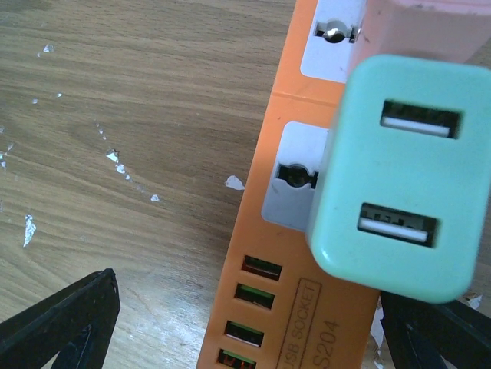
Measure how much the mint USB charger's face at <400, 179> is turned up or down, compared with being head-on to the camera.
7° up
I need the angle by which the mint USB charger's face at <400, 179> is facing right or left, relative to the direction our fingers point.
13° left
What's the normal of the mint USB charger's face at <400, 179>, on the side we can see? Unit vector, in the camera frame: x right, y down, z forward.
(-0.20, -0.10, -0.97)
